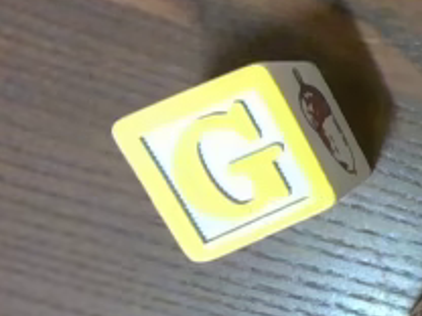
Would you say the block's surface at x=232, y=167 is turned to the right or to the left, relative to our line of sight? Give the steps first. Normal (right, down, forward): (-0.39, 0.13, -0.91)
Result: left
